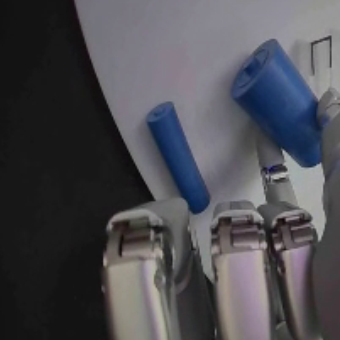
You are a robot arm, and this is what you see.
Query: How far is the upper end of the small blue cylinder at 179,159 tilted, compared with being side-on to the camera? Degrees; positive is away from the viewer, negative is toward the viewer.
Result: -32
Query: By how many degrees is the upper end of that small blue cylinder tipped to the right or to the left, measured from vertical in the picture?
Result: 25 degrees to the left.
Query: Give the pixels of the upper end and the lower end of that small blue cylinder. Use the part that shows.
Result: 156,106 and 203,209
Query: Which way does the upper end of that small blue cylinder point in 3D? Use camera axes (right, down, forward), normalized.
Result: (-0.47, -0.72, -0.51)
